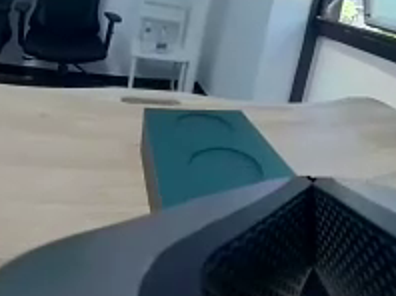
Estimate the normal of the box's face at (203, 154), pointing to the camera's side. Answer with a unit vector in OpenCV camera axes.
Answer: [0.11, -0.86, -0.50]
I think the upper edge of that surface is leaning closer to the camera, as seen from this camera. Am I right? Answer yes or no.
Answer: No.
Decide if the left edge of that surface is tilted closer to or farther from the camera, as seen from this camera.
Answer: Closer.
